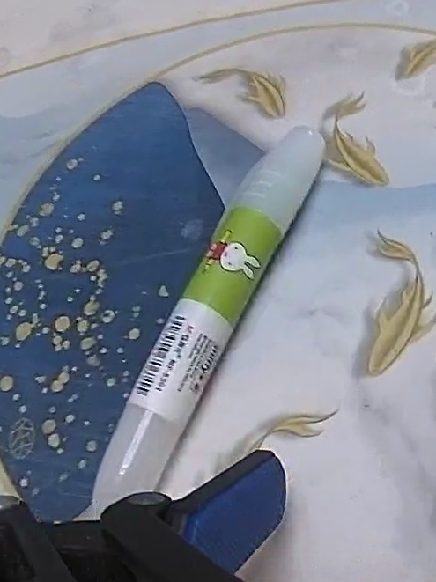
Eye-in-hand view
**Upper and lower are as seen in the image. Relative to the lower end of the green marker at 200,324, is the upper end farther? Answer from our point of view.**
yes

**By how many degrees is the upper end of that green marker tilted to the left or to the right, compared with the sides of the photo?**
28 degrees right

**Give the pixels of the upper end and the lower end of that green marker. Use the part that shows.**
313,129 and 106,526

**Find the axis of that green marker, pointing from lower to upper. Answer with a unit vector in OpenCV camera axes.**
[0.45, -0.81, 0.38]

